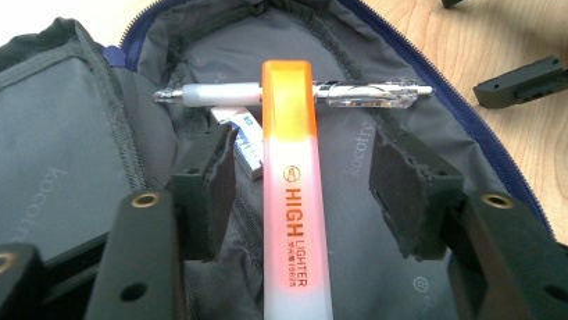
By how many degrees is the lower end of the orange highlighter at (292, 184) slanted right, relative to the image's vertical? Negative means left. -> 2
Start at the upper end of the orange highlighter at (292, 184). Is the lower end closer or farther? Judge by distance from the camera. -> Closer
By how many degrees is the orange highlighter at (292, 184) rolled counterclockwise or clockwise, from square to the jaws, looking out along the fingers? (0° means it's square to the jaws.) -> 2 degrees counterclockwise
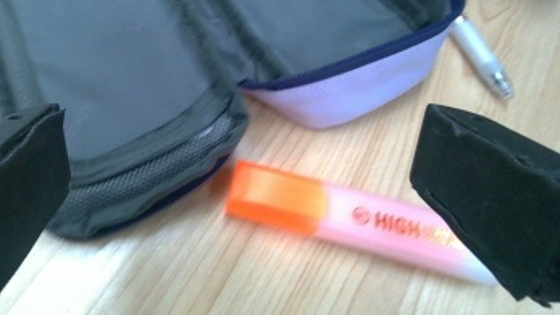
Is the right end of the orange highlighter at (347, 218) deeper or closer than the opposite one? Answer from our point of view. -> Deeper
